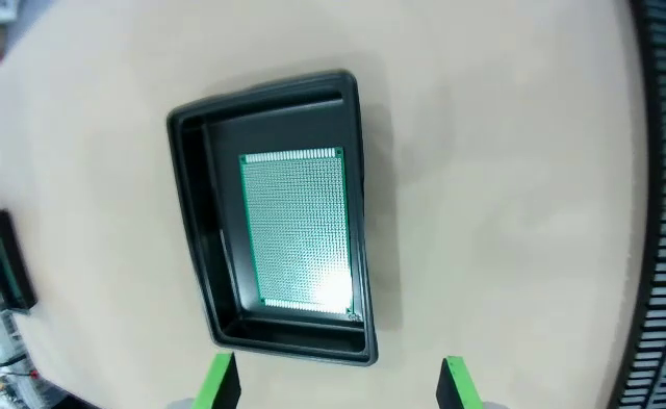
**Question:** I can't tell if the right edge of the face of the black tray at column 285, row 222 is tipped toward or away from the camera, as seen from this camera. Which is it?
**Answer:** Toward the camera

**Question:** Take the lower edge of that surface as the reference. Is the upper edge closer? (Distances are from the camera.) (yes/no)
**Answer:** Yes

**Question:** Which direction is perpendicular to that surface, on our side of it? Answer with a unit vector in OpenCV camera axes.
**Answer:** x=-0.33, y=0.21, z=-0.92

